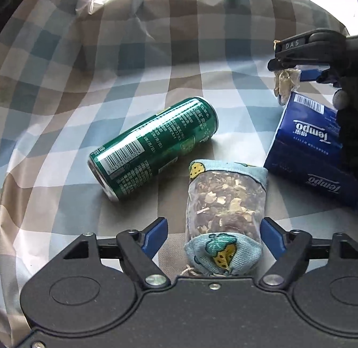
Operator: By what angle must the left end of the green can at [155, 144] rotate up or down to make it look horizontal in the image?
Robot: turn it 35° up
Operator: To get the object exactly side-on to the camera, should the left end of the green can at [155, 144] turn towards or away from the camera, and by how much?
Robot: turn it 22° away from the camera
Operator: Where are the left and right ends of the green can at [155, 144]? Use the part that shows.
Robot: [100, 185] and [213, 107]
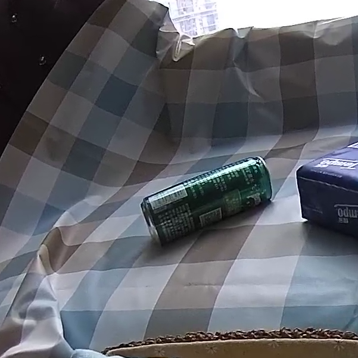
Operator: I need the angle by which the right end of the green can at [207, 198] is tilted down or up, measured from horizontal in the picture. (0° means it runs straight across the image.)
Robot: 23° up
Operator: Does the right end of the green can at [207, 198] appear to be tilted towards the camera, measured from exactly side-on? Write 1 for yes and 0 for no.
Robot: 0
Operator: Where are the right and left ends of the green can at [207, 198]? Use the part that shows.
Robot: [269, 174] and [147, 226]
